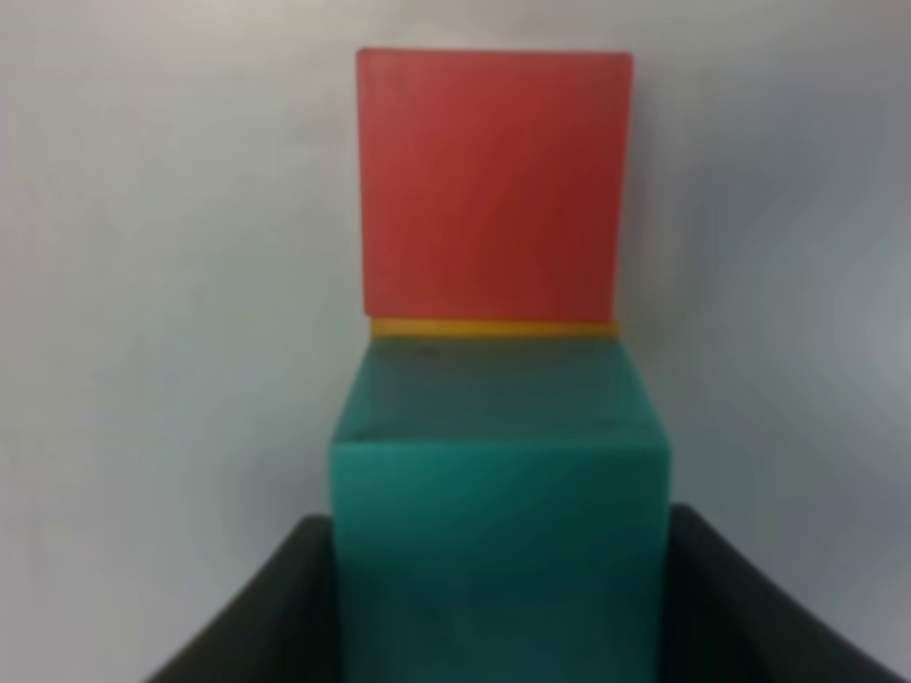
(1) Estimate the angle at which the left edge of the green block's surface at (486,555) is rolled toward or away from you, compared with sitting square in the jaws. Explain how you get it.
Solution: Normal (right, down, forward): [0.03, 0.28, -0.96]
Line between the fingertips: [1.00, 0.01, 0.03]
Result: 0°.
